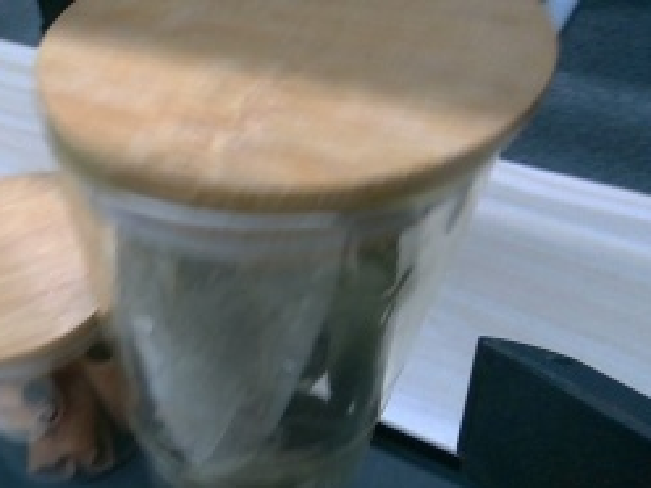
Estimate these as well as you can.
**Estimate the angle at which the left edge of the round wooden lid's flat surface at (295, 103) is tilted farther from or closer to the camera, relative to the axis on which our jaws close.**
farther by 8°

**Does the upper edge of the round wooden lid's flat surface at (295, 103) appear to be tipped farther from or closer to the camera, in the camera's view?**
farther

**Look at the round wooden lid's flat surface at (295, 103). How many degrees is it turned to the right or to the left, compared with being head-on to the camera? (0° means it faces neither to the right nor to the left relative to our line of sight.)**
right by 4°

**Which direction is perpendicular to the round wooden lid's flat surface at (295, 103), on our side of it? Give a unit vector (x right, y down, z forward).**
[0.11, -0.67, -0.73]

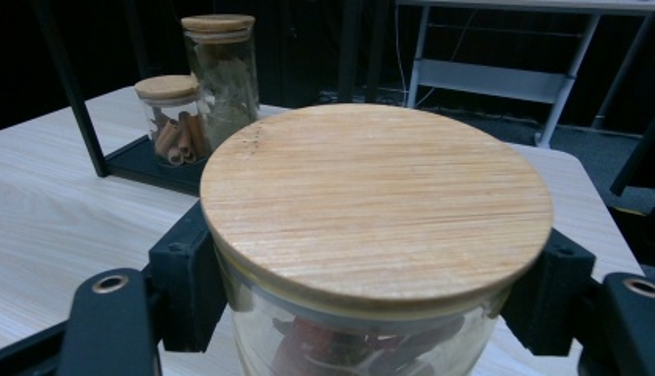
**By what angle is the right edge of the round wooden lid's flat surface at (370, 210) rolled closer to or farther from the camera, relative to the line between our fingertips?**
farther by 1°

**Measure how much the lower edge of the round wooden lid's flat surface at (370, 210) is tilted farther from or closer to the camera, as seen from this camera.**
closer by 49°

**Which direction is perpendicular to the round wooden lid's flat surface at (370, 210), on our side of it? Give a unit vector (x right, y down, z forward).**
[0.04, -0.79, -0.61]

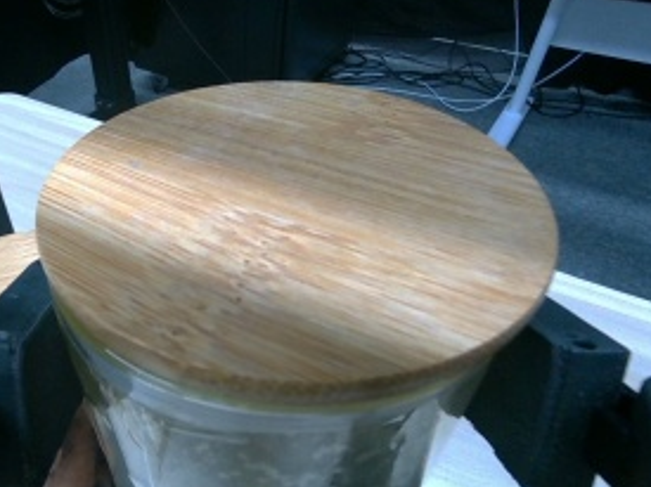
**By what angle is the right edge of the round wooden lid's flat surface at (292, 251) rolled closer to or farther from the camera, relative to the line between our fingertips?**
closer by 1°

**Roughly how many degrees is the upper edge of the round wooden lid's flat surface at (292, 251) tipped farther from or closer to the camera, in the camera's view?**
farther by 45°

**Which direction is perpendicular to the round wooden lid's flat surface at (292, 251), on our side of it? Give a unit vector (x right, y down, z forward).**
[0.13, -0.72, -0.68]

